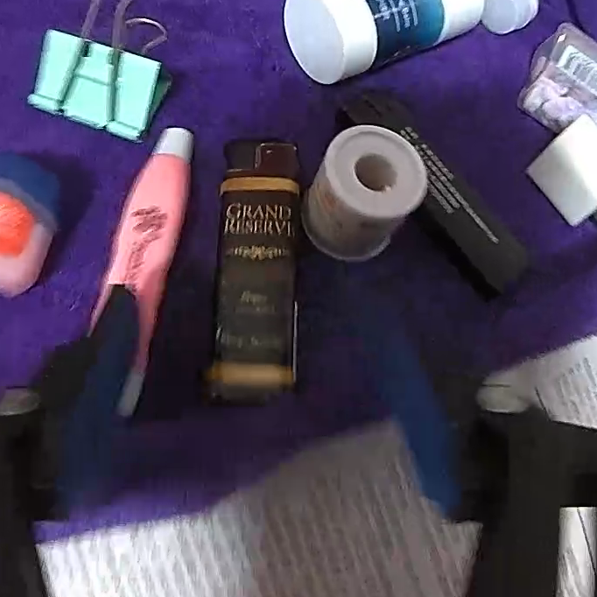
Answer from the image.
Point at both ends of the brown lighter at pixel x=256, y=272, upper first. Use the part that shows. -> x=263, y=140 and x=250, y=403
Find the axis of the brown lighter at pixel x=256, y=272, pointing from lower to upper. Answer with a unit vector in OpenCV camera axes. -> (0.01, -0.95, 0.30)
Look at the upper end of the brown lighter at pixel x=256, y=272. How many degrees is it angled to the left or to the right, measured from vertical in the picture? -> to the right by 3 degrees
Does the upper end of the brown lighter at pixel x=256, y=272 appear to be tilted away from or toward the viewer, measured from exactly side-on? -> away from the viewer
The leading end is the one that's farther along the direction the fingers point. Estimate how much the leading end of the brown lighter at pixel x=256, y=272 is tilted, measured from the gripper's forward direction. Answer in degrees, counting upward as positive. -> 43
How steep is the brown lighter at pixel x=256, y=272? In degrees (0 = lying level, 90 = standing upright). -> 2 degrees
